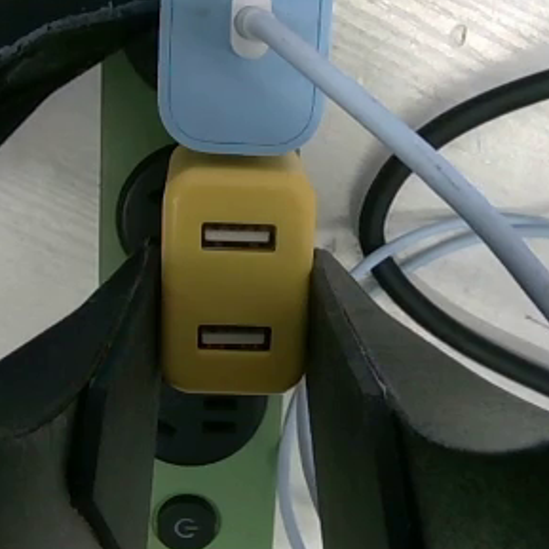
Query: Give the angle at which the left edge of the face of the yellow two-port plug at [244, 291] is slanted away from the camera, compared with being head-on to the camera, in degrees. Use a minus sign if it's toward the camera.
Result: -2
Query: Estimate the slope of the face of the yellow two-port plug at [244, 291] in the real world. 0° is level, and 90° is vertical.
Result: 4 degrees
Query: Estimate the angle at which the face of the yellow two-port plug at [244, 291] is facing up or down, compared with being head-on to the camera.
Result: down by 21 degrees
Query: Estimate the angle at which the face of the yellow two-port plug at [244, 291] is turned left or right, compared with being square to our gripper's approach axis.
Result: right by 2 degrees
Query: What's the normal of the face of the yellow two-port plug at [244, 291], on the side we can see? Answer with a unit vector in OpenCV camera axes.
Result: (0.07, 0.34, -0.94)
